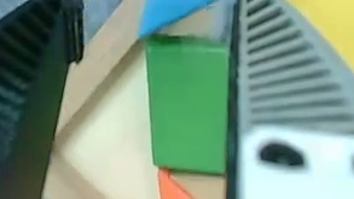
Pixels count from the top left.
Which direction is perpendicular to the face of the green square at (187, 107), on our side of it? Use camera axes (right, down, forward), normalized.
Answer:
[-0.18, 0.41, -0.89]
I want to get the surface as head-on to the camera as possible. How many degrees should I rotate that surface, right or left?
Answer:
turn it 11 degrees right
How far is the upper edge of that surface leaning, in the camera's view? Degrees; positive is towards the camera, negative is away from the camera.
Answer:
25
